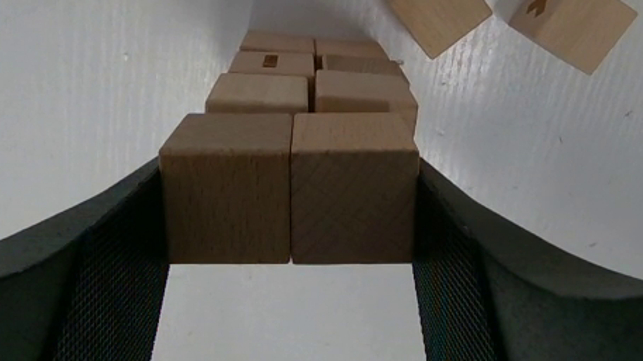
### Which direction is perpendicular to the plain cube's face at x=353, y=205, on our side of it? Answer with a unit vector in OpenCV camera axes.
(0.03, 0.40, -0.92)

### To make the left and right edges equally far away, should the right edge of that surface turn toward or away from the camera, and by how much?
Turn it toward the camera by 5 deg

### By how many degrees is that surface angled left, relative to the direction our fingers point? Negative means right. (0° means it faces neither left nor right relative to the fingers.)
-2

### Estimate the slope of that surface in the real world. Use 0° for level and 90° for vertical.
4 deg

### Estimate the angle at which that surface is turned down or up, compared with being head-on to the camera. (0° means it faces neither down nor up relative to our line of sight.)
Down by 26 deg

